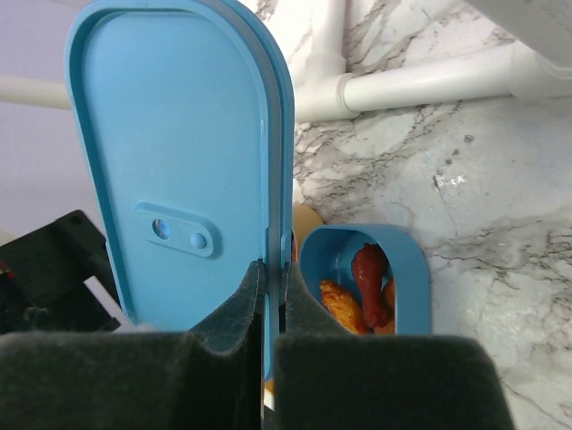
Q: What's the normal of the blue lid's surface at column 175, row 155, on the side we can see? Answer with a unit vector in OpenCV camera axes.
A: x=-0.43, y=0.39, z=-0.82
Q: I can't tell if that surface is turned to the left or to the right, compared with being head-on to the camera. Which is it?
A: Left
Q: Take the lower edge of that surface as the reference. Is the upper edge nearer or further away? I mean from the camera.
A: Nearer
